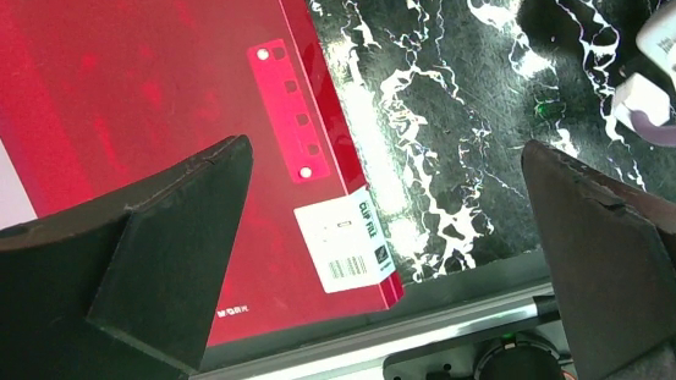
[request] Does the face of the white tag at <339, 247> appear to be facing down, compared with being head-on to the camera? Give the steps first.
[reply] Normal (right, down, forward): (-0.21, 0.40, -0.89)
Result: yep
